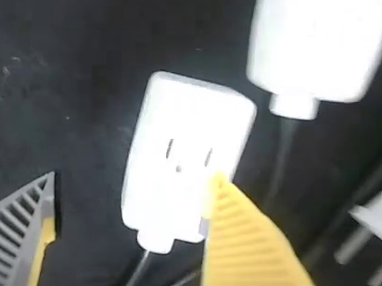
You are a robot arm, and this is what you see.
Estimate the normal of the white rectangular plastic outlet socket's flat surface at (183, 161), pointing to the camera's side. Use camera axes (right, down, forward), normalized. [0.16, 0.33, -0.93]
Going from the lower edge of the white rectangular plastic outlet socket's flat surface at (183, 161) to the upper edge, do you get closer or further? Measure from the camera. closer
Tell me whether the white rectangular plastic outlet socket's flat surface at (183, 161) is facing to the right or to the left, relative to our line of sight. right
